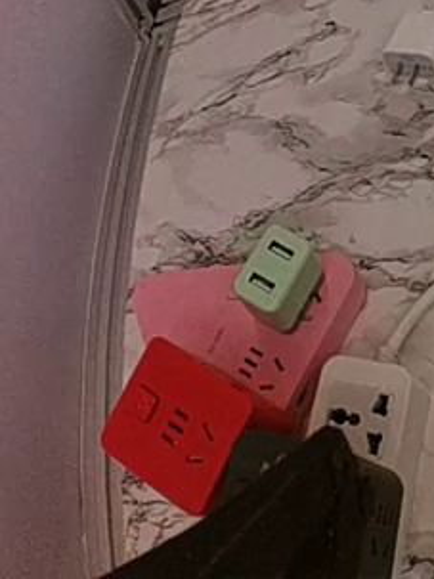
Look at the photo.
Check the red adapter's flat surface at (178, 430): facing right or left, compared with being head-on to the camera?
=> left
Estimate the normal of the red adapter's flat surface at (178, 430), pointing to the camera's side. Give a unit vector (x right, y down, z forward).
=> [-0.39, -0.32, -0.86]
